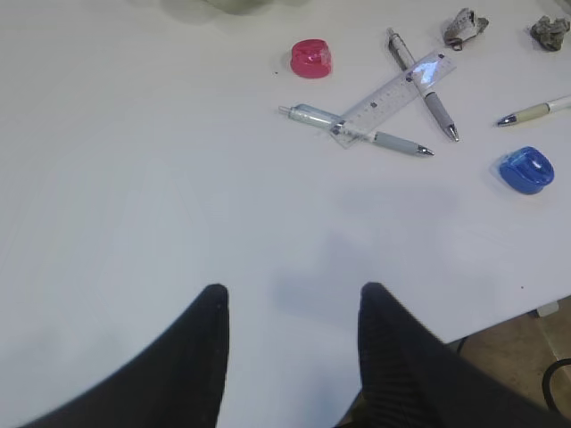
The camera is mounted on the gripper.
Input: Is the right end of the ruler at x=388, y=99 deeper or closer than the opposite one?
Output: deeper
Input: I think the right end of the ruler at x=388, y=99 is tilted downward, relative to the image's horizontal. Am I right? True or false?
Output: false
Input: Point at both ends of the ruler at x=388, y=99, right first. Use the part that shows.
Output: x=448, y=56 and x=335, y=138
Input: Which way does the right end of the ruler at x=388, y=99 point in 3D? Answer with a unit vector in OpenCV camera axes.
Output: [0.76, -0.58, 0.31]
